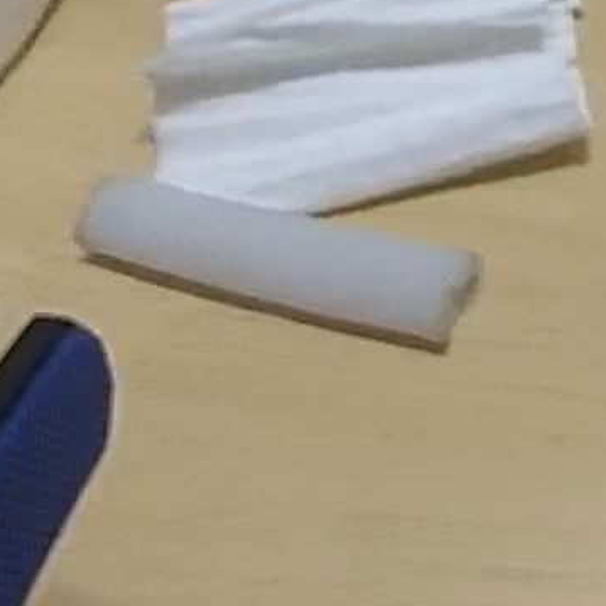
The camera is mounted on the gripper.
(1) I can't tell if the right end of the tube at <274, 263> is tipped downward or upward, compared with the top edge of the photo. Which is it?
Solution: Down
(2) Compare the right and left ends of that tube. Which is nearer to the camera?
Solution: The right end
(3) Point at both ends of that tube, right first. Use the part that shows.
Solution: <472, 311> and <80, 208>
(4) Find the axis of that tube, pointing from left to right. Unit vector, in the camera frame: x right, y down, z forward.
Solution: [0.84, 0.22, -0.49]
